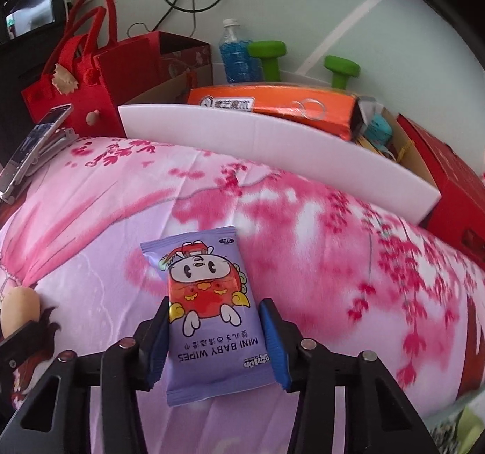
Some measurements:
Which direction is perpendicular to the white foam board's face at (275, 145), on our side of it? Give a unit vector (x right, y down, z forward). [-0.30, 0.57, -0.76]
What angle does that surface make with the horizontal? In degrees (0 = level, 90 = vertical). 76°
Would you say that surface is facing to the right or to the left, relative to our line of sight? to the left
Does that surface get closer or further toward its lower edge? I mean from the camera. further
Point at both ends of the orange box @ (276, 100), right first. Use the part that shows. (363, 121) and (187, 97)
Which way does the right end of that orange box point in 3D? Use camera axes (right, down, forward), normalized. [0.75, 0.43, -0.51]
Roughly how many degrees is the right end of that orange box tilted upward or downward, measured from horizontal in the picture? downward by 8°
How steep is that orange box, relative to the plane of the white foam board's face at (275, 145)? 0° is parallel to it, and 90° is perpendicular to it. 24°
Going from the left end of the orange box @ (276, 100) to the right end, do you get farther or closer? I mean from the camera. closer
